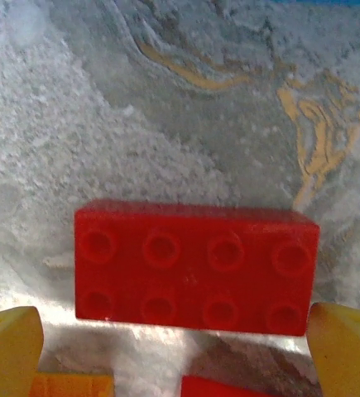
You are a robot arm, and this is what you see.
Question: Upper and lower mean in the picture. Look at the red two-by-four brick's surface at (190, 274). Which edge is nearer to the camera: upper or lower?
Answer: upper

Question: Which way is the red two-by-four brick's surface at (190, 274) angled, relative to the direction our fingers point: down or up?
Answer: up

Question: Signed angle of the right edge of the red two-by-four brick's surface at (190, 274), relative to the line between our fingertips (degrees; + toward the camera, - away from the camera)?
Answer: 3

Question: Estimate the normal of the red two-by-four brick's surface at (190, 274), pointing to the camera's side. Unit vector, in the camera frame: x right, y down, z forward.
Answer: (-0.03, 0.15, -0.99)

